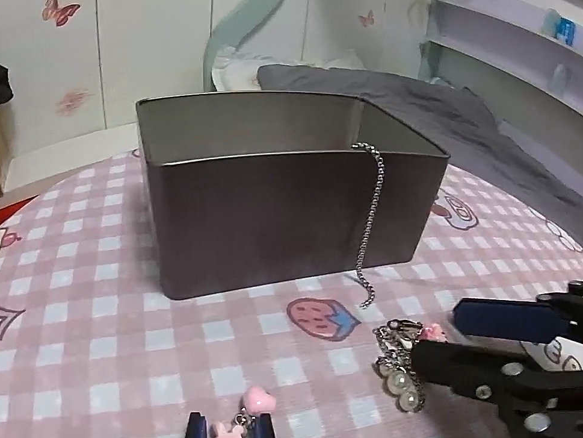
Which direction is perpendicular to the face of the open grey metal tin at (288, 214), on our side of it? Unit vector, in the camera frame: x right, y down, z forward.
[0.37, 0.55, -0.75]
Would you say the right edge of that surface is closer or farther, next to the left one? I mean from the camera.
farther
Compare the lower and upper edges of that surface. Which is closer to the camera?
the upper edge
